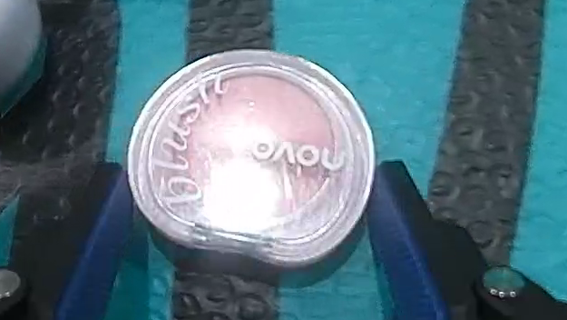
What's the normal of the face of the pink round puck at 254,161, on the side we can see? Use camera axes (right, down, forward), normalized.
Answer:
x=-0.04, y=-0.34, z=-0.94
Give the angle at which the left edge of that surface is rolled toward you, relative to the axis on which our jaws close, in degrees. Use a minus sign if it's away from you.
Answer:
-6
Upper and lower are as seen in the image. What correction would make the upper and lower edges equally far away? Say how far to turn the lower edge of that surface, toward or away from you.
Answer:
Turn it away from me by 20 degrees.
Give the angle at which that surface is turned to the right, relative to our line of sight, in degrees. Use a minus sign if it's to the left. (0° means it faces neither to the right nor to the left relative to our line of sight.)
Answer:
-5
